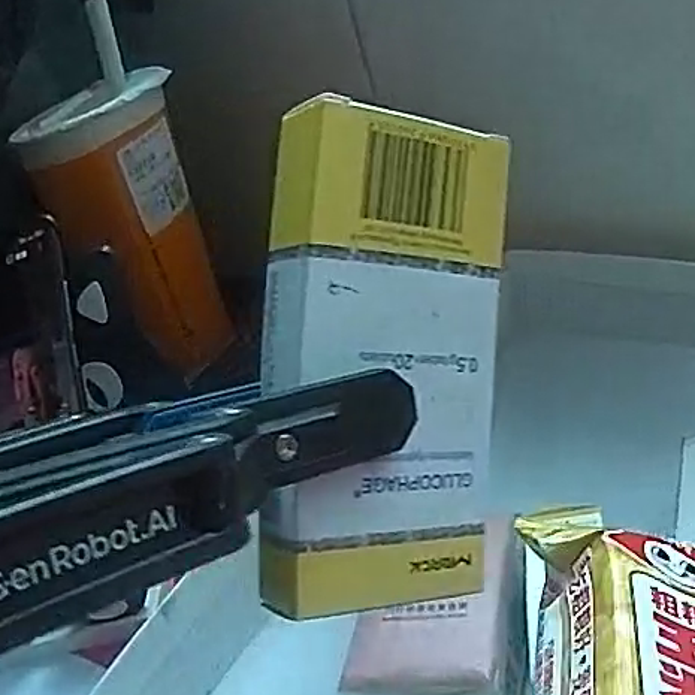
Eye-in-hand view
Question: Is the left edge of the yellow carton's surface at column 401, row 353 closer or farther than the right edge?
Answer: Closer.

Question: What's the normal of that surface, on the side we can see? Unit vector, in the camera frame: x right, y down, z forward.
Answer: [0.45, 0.00, -0.89]

